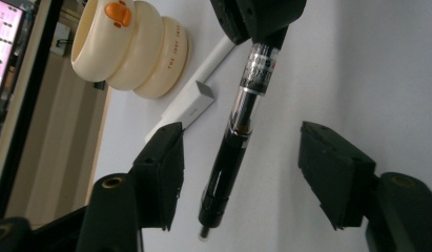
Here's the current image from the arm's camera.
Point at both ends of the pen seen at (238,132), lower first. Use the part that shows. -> (202,239) and (273,24)
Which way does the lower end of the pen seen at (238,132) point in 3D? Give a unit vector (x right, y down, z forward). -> (-0.28, 0.93, 0.24)
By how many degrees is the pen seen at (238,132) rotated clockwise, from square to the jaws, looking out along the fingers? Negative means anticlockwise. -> 16
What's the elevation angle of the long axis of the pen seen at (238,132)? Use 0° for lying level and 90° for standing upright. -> 8 degrees.
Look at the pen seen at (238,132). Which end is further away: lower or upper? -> The lower end.
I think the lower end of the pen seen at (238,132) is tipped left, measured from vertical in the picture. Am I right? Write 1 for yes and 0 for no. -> 1
